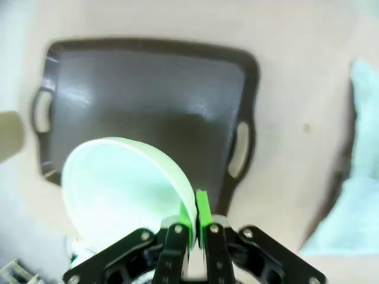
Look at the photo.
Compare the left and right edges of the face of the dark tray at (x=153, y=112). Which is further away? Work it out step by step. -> Normal (right, down, forward): x=-0.18, y=0.19, z=-0.97
Result: the left edge
